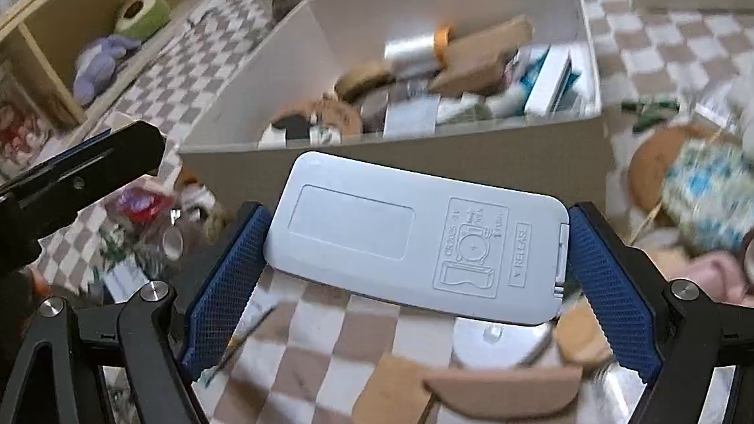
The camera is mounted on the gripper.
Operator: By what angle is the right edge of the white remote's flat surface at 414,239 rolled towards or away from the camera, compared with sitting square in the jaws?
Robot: 0 degrees
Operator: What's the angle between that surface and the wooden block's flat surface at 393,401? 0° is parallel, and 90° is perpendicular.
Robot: 27 degrees
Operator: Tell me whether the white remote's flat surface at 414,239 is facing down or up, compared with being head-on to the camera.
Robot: Up
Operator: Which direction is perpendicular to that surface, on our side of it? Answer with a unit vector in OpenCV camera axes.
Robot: [-0.09, -0.32, -0.94]
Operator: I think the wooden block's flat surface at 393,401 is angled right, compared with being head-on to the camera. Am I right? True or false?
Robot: False
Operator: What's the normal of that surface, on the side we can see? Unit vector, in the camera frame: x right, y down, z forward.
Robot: [-0.36, -0.61, -0.70]
